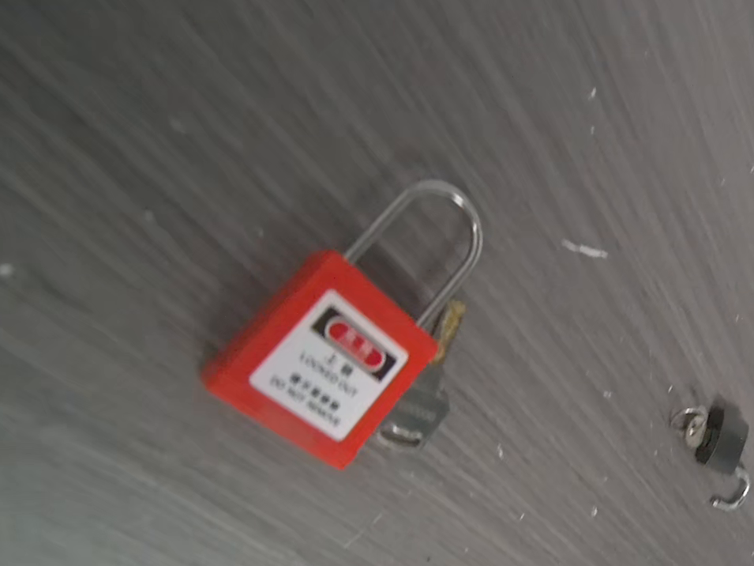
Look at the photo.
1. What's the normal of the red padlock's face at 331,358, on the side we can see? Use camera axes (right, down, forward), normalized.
(0.30, 0.03, -0.95)
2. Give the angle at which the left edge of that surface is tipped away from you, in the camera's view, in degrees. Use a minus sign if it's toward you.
-14
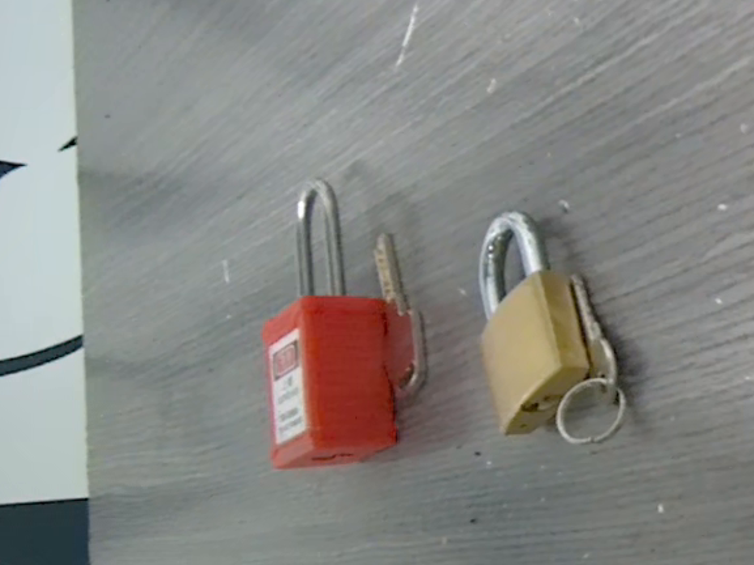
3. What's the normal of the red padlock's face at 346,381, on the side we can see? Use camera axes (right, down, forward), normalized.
(0.19, -0.24, -0.95)
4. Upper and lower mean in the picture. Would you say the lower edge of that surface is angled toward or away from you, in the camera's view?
toward
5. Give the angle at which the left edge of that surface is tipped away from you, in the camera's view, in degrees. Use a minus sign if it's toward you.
-10
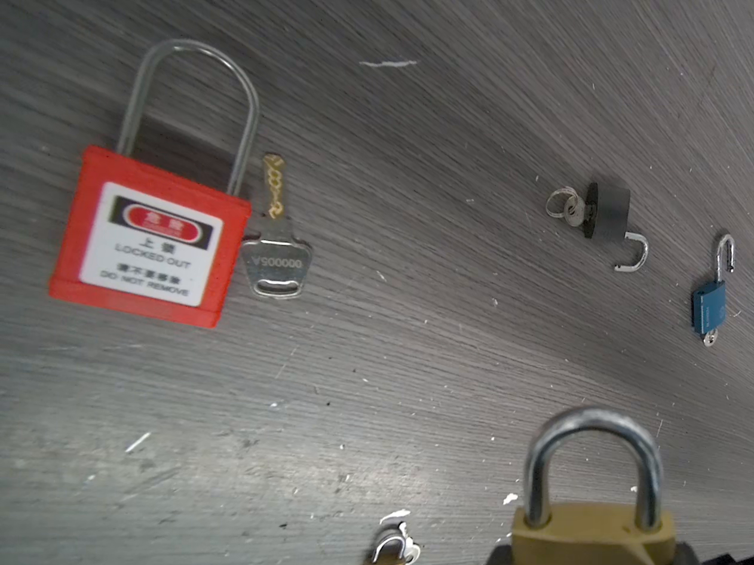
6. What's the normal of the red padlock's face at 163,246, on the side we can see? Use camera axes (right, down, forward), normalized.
(0.21, 0.17, -0.96)
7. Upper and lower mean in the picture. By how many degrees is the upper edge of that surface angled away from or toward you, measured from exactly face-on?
7 deg toward
